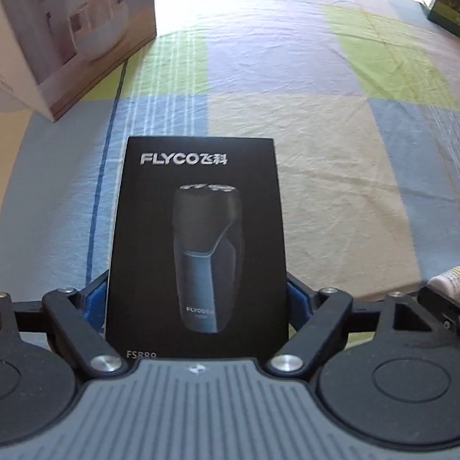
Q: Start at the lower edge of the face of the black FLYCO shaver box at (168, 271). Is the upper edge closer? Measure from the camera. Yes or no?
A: No
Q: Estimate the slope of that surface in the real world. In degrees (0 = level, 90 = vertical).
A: 3 degrees
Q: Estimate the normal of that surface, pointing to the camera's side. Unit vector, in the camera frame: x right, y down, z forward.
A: x=0.10, y=-0.29, z=-0.95
